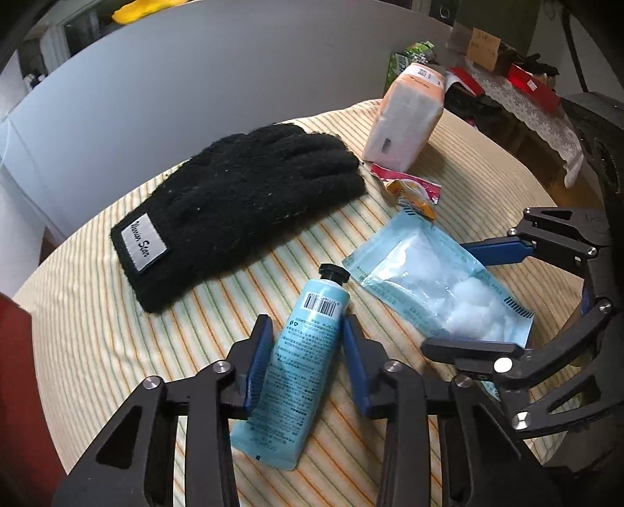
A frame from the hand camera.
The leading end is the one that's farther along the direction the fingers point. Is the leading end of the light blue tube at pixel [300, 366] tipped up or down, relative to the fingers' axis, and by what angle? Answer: 50° up
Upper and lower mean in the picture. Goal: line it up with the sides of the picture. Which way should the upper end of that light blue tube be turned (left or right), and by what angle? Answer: Turn it 20° left
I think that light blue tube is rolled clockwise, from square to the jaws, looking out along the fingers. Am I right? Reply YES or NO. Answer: YES
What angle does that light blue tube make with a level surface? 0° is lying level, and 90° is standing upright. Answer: 3°
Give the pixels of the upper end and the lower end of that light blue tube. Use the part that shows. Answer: [336, 265] and [262, 464]
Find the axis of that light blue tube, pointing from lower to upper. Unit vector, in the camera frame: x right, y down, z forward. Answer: [0.32, -0.85, 0.42]
